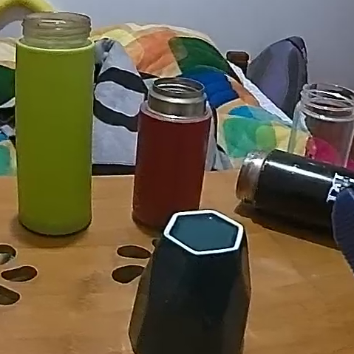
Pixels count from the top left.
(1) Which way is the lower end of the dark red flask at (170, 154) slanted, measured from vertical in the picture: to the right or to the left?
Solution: To the left
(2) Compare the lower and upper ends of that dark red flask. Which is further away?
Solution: The lower end
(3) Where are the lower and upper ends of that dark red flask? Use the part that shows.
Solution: (157, 231) and (181, 77)
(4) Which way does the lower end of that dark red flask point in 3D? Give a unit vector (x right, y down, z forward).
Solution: (-0.15, 0.89, 0.42)
